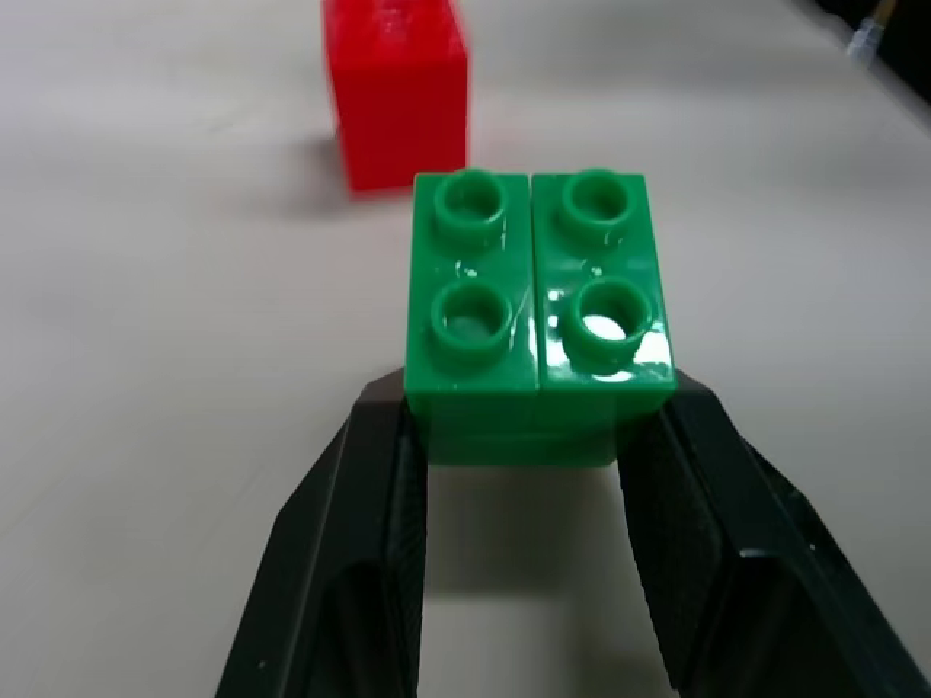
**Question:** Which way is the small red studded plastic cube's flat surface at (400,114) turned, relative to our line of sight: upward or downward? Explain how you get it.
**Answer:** Normal (right, down, forward): [0.09, 0.76, -0.64]
Result: downward

